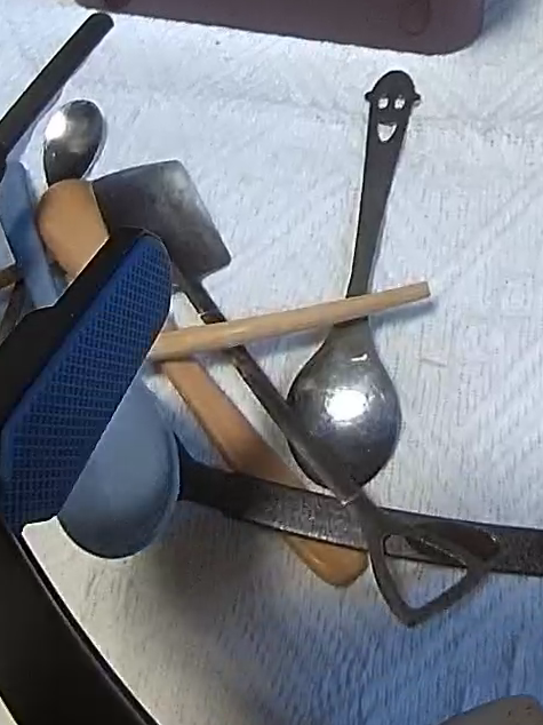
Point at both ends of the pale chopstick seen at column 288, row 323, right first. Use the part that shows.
column 431, row 289 and column 144, row 350

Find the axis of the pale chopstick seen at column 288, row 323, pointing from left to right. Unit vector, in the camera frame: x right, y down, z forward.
[0.96, -0.23, -0.14]

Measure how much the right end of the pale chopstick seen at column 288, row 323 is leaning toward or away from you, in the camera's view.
Toward by 6°.

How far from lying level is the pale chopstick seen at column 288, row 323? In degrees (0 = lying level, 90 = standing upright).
1°.

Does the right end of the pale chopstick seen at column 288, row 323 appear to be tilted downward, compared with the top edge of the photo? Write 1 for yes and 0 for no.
0

